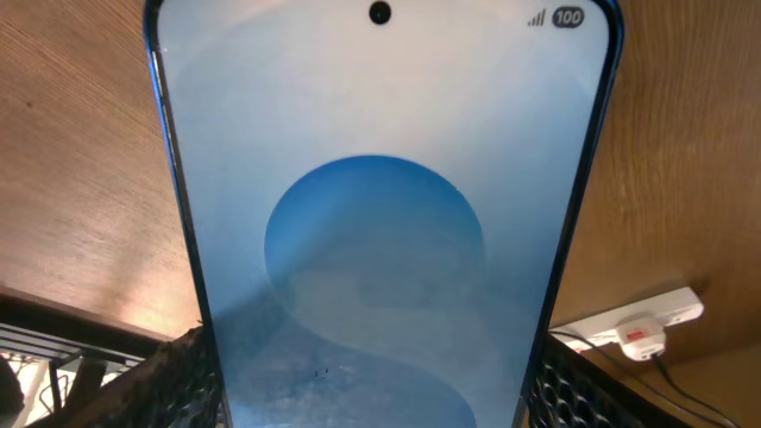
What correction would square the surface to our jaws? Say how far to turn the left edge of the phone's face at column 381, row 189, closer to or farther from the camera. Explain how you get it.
Normal (right, down, forward): [-0.04, 0.38, -0.92]
Line between the fingertips: [1.00, 0.01, 0.00]
Result: turn it 2 degrees closer to the camera
